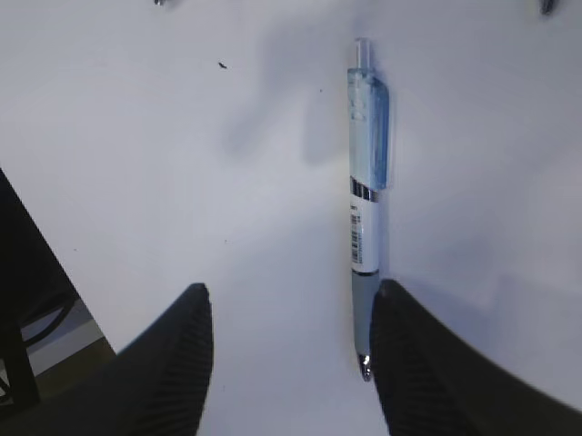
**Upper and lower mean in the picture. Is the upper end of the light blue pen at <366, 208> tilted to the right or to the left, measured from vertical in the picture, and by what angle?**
right by 2 degrees

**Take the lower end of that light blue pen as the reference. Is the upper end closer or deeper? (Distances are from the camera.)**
closer

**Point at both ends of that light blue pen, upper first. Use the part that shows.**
<372, 38> and <362, 380>

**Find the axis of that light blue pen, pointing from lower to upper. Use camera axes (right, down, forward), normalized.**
x=-0.01, y=-0.96, z=-0.29

